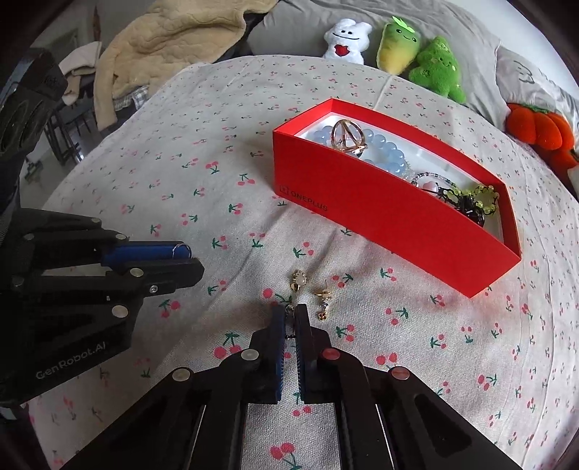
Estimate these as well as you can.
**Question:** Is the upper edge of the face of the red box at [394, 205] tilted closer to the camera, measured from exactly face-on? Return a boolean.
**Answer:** True

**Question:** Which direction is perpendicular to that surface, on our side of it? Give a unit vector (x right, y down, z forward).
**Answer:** x=-0.55, y=0.66, z=-0.52

